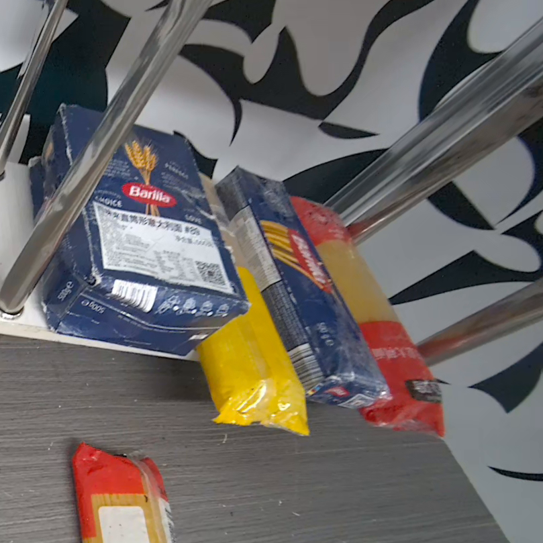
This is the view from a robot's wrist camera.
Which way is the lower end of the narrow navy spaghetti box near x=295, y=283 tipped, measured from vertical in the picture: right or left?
Right
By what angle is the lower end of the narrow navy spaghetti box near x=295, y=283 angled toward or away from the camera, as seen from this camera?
Toward by 34 deg
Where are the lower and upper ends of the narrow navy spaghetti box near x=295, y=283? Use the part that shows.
x=353, y=409 and x=240, y=165
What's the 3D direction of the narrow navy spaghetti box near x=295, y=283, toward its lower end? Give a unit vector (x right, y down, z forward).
[0.33, 0.76, -0.56]
